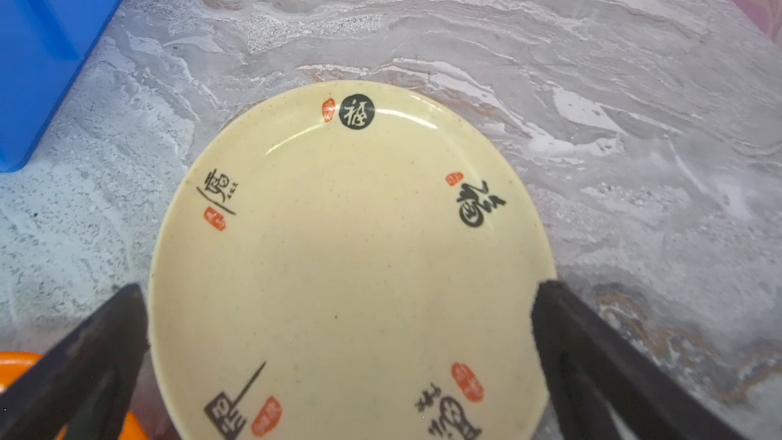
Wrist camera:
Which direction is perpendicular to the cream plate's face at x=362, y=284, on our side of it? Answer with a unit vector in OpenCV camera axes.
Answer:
x=0.10, y=-0.41, z=-0.91
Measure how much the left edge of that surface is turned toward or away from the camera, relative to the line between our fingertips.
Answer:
1 degree away
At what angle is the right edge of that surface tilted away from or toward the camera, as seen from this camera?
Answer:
3 degrees away
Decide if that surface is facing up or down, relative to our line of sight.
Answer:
up
